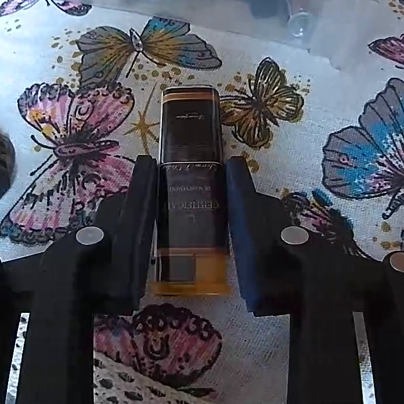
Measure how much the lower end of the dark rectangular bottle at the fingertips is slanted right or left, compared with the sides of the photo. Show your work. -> Ends: lower (195, 296); upper (189, 86)
Result: right by 2 degrees
